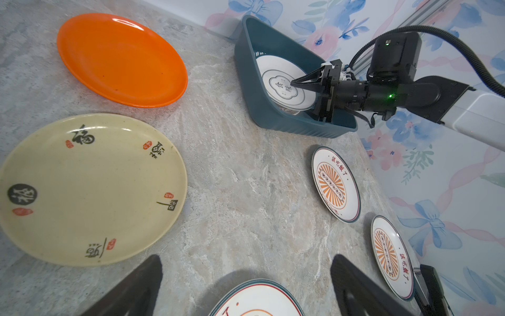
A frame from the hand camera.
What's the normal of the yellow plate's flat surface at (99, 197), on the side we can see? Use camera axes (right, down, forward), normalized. [0.55, -0.41, -0.73]
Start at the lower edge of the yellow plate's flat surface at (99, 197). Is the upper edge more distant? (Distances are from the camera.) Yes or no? Yes.
